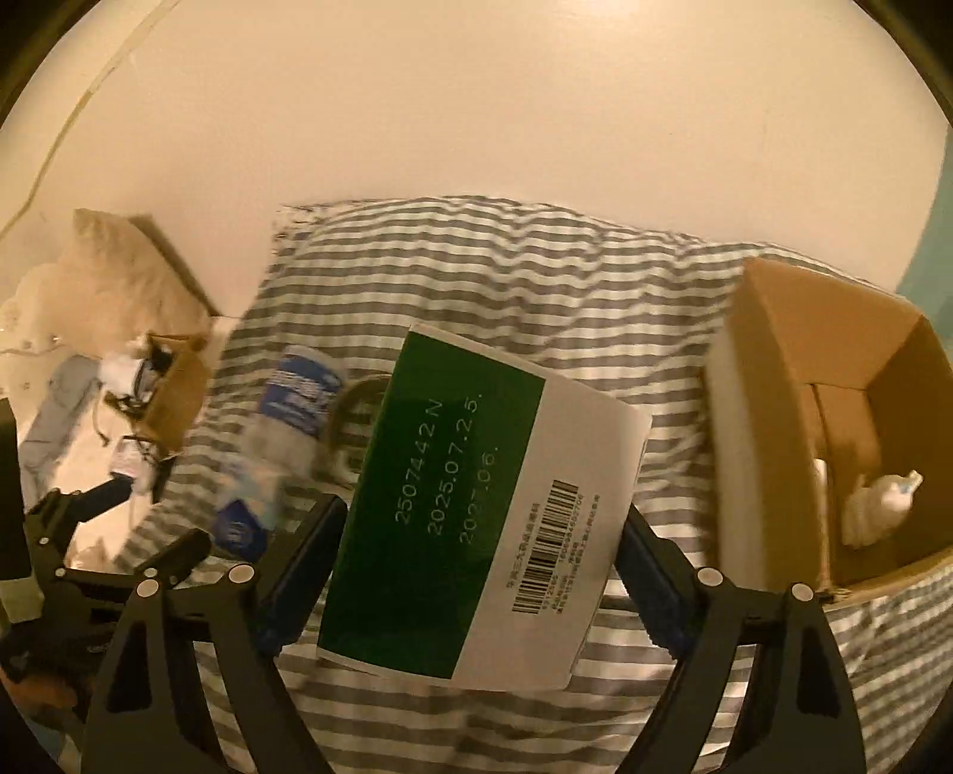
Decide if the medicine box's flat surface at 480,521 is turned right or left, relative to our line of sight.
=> Right
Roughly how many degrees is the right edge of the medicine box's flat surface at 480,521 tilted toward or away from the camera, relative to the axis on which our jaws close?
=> 12° away from the camera
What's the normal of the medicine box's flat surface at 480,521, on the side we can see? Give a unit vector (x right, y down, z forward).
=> [0.22, -0.15, -0.96]
